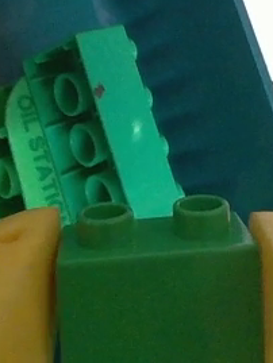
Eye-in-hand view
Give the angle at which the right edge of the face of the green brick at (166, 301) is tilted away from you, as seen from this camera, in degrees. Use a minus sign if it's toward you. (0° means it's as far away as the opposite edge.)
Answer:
8
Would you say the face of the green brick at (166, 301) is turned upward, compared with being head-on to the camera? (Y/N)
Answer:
N
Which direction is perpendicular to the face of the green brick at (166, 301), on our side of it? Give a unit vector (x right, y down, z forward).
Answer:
[0.08, 0.17, -0.98]
